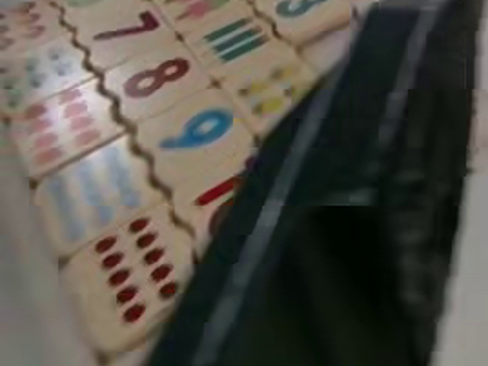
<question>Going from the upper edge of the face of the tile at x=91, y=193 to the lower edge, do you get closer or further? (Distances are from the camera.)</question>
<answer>Closer.</answer>
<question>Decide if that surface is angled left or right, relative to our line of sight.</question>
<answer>Left.</answer>
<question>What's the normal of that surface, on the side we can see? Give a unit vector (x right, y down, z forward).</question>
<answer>[-0.33, -0.62, -0.71]</answer>
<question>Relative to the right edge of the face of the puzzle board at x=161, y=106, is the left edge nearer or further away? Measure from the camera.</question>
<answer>Further away.</answer>
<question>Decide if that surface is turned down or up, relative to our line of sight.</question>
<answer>Up.</answer>
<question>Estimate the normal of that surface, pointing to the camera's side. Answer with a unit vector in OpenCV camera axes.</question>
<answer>[-0.32, -0.63, -0.71]</answer>
